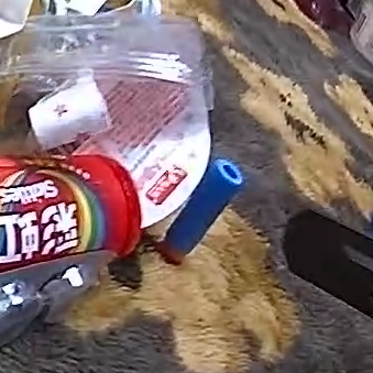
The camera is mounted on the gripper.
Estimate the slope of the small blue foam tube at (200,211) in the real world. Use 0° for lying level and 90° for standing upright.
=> 85°.
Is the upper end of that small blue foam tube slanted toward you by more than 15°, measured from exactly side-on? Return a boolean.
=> True
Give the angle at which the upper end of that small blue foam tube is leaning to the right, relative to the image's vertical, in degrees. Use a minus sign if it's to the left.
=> 36
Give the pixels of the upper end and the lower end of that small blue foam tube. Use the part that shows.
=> (234,163) and (164,258)
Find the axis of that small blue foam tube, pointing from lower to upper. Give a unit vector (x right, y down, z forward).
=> x=0.55, y=-0.70, z=-0.45
